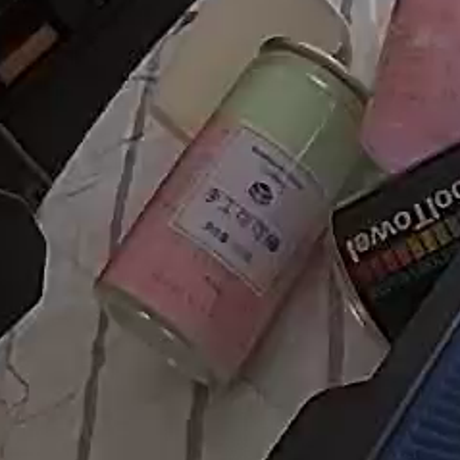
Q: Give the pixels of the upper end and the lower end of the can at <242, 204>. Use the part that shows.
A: <328, 52> and <163, 358>
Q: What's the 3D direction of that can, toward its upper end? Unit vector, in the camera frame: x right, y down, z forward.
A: [0.48, -0.83, 0.30]
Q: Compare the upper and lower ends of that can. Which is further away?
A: Upper
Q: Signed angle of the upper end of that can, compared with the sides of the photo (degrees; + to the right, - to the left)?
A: 28
